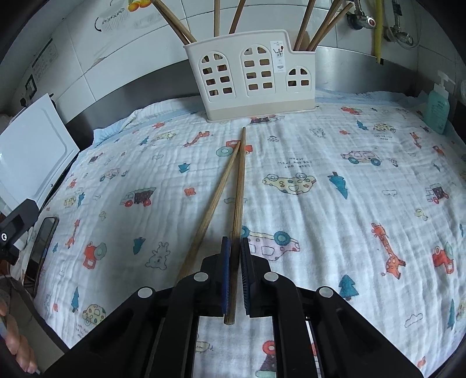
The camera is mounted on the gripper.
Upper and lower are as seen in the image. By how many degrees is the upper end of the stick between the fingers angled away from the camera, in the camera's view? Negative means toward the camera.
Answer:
42
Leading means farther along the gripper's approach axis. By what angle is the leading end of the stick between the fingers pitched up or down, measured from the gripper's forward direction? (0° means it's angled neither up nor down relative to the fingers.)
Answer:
36 deg up
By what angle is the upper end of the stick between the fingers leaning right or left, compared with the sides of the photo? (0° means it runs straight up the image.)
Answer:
4 deg right
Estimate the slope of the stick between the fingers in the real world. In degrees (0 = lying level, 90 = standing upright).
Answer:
0 deg
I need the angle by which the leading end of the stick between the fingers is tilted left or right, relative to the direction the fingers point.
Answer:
6 deg right
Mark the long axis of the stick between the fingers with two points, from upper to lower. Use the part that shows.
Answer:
(243, 127) and (229, 325)
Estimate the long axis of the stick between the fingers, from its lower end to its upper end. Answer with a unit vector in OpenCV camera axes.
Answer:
x=0.08, y=-0.75, z=0.66
